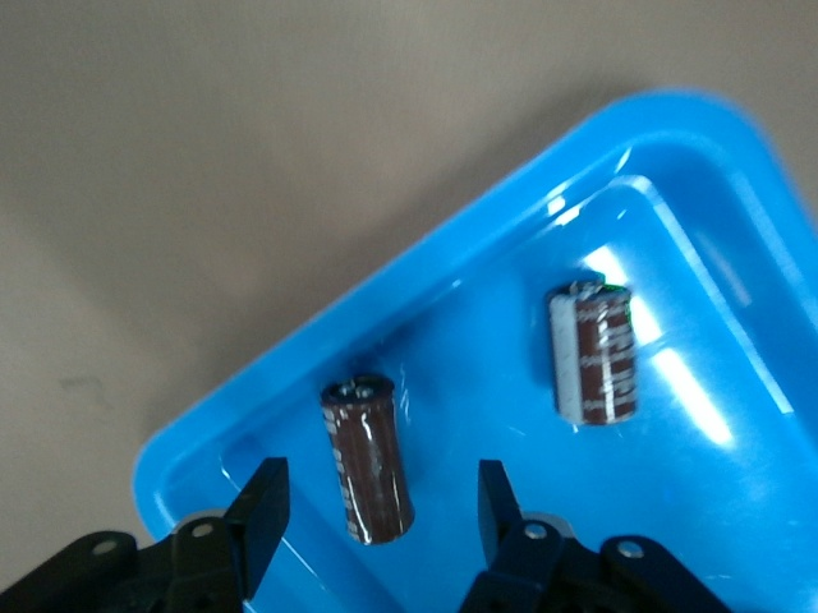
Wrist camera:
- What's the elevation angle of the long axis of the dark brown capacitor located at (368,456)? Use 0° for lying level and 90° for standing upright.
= 0°
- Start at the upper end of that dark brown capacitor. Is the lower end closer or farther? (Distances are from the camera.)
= farther
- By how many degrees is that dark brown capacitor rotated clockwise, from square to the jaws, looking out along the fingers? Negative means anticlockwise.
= -7
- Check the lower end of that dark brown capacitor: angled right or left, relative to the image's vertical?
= right
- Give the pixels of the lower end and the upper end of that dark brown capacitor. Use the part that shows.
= (384,542) and (353,377)
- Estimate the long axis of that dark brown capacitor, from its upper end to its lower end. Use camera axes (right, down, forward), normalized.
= x=0.14, y=0.96, z=0.22
